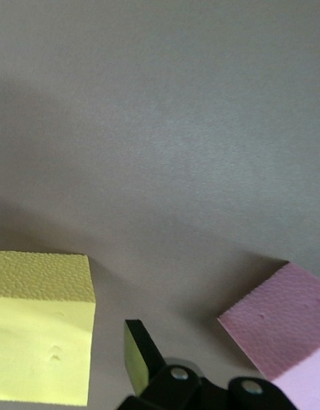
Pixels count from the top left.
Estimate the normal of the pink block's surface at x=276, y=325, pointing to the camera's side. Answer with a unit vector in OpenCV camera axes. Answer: [-0.62, -0.68, -0.39]
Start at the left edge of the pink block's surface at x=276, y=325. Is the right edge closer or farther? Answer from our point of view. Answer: closer
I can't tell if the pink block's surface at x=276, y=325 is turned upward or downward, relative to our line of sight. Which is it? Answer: upward
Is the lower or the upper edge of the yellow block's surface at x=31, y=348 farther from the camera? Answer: the lower edge
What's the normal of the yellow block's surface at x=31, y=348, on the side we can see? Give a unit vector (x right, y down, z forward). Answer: [0.27, 0.21, -0.94]
